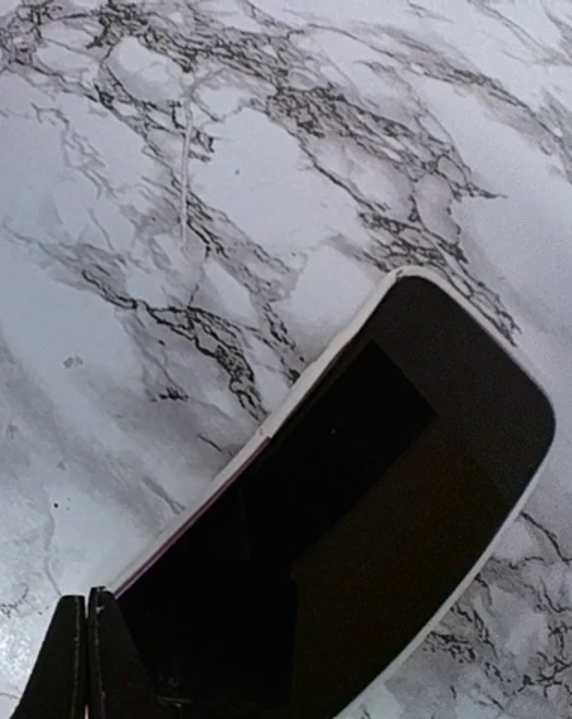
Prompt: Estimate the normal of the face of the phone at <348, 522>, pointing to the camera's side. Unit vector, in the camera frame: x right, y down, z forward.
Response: x=0.16, y=-0.18, z=-0.97

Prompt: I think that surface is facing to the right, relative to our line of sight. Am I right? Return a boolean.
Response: true

